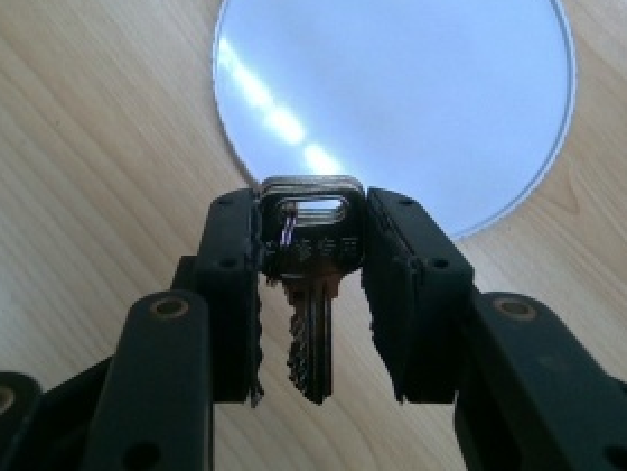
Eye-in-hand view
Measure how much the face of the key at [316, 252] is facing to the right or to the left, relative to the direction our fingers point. To the right by 4 degrees.
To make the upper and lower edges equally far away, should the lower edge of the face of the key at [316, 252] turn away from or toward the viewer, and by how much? Turn it toward the viewer by 7 degrees.
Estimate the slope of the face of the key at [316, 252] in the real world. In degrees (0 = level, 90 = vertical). 7 degrees.
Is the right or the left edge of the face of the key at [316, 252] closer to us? The left edge.
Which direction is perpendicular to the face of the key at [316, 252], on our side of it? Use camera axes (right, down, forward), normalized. x=0.16, y=0.09, z=-0.98
